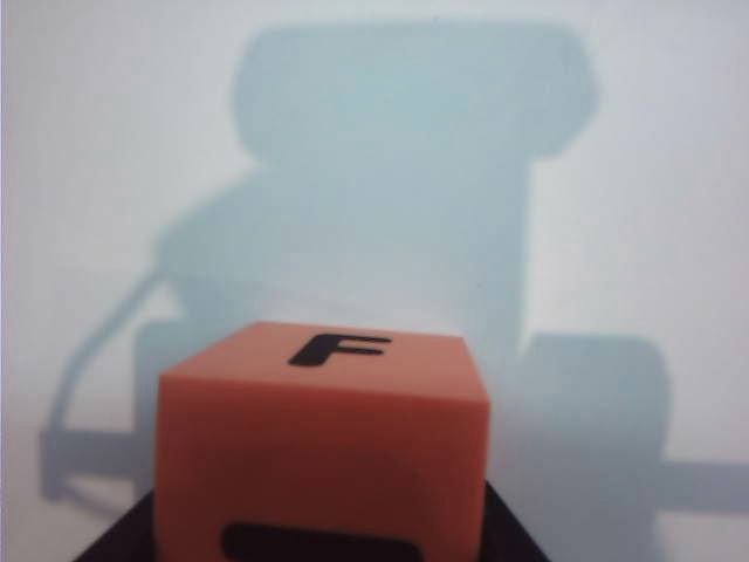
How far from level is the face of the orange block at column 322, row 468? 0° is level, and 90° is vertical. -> 3°.
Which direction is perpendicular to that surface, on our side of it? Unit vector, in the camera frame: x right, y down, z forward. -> (-0.05, 0.04, -1.00)
